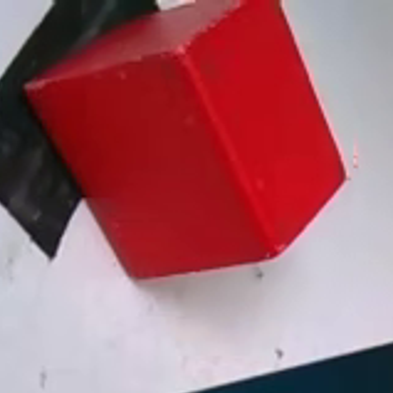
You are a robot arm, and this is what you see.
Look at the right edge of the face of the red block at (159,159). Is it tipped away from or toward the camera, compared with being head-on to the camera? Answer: toward
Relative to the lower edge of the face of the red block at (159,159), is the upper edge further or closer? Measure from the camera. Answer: closer
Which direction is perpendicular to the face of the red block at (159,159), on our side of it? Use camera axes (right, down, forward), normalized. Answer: x=-0.48, y=0.47, z=-0.74
